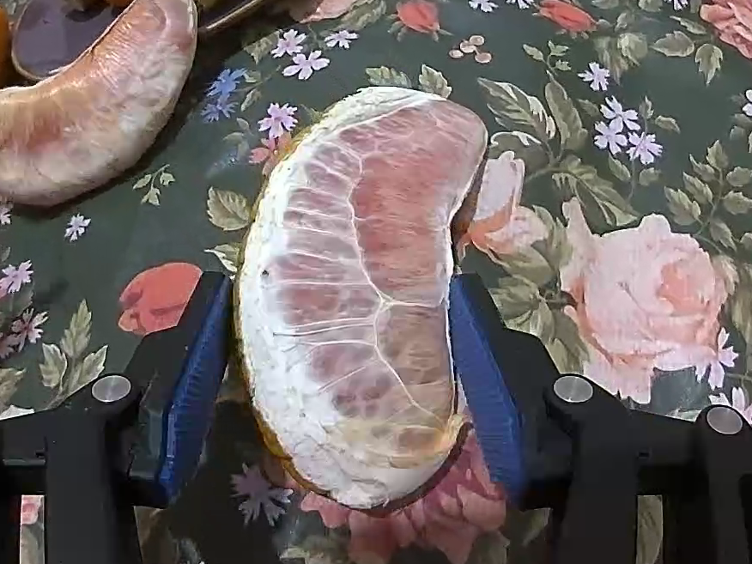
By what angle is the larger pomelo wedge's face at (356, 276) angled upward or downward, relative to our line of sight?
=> Up by 24 degrees
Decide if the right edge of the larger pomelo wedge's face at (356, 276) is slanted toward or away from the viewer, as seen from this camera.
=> Away
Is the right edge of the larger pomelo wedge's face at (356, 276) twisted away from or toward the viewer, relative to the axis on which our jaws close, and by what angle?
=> Away by 13 degrees
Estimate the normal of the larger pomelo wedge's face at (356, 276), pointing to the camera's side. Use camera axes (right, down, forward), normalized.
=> (0.29, -0.39, -0.87)
